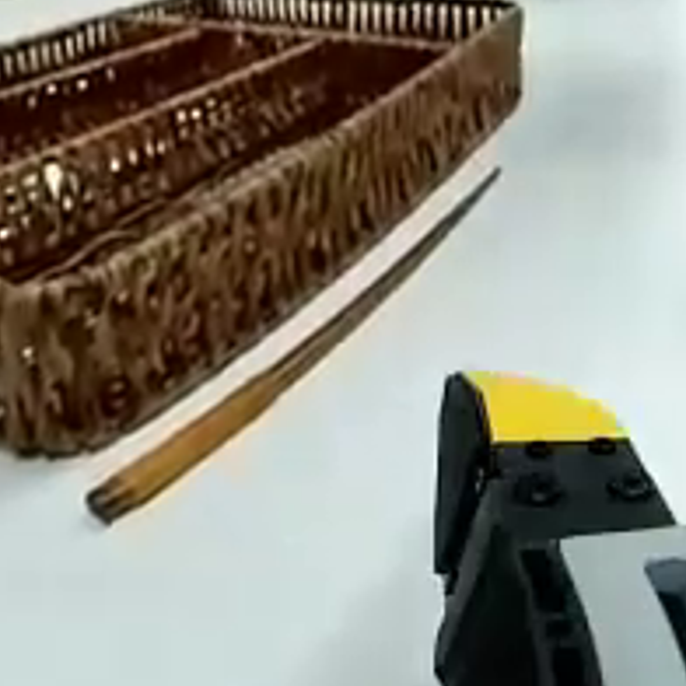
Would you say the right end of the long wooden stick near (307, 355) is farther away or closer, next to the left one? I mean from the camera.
farther away
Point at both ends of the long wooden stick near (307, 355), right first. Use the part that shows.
(499, 170) and (91, 512)
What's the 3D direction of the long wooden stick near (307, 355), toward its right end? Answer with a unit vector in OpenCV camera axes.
(0.54, -0.48, 0.70)
